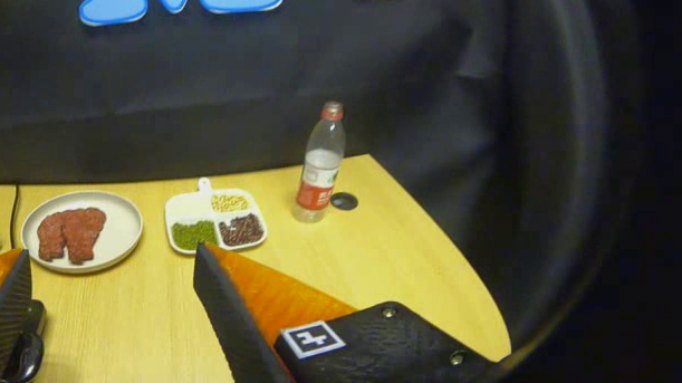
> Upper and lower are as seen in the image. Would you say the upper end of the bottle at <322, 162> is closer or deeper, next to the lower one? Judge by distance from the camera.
closer
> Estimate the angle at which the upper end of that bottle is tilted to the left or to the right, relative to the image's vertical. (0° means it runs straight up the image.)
13 degrees right
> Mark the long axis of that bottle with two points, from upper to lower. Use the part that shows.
<333, 101> and <305, 222>
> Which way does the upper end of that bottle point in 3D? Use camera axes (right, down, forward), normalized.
[0.22, -0.88, -0.41]
